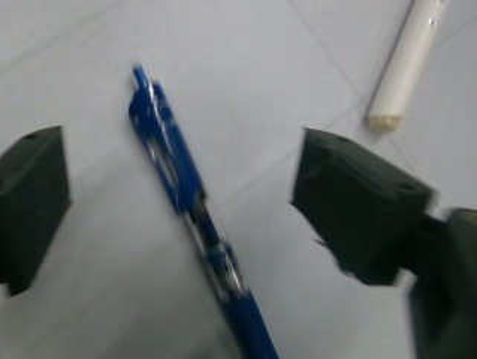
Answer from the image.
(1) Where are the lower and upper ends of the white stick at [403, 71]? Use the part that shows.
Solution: [377, 130] and [435, 0]
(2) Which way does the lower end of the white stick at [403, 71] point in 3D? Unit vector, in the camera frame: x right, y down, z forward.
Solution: (-0.42, 0.87, -0.25)
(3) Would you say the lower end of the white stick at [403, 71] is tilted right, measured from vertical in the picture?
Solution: no
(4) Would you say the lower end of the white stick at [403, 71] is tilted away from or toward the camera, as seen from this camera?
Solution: toward
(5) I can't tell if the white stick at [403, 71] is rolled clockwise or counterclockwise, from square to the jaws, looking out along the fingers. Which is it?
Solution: clockwise
